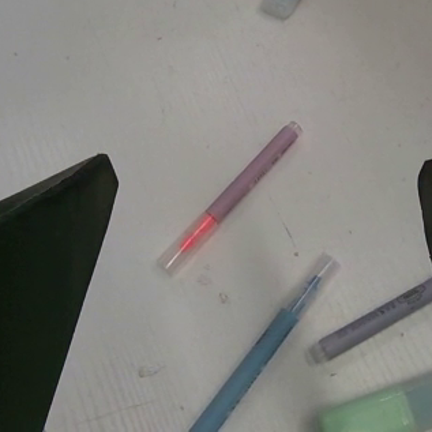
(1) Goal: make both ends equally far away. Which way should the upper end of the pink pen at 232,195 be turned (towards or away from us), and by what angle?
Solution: Turn it towards us by 12°
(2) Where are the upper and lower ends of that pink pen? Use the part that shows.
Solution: 298,126 and 163,269
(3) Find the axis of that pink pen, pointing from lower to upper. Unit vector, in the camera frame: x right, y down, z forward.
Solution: (0.68, -0.72, 0.15)
